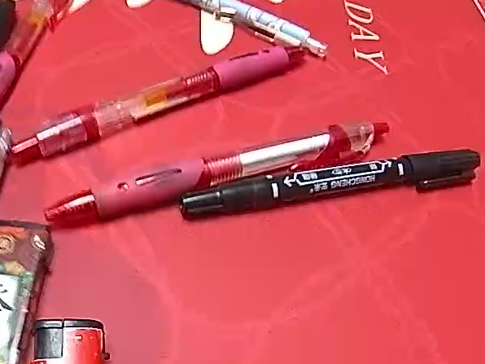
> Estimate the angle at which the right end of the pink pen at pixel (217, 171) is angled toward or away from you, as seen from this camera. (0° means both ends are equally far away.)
26 degrees away
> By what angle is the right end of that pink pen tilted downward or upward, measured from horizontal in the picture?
14 degrees up
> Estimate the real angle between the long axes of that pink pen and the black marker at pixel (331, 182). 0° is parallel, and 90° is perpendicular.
7 degrees
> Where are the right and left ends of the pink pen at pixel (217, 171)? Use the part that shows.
(389, 131) and (45, 218)
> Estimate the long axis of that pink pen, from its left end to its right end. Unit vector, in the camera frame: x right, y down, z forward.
(0.87, -0.23, 0.43)
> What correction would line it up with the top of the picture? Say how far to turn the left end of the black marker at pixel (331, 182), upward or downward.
turn it 8 degrees up
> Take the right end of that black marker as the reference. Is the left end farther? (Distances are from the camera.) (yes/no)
no
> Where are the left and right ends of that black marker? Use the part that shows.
(180, 206) and (481, 162)
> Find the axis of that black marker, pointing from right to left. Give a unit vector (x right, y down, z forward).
(-0.92, 0.15, -0.35)
